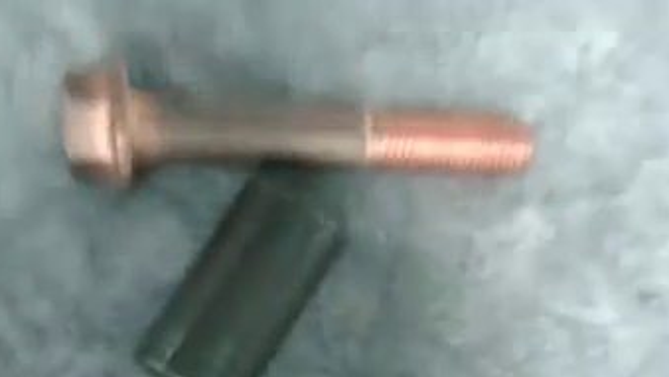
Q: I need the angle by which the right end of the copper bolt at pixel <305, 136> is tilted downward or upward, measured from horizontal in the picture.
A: downward by 3 deg
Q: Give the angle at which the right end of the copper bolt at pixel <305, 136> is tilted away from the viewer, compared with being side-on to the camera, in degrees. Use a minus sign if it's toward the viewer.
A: 11
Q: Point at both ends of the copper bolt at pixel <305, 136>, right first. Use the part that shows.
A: <532, 147> and <62, 124>
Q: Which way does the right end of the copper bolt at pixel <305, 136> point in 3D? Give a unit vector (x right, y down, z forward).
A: (0.98, 0.02, 0.21)
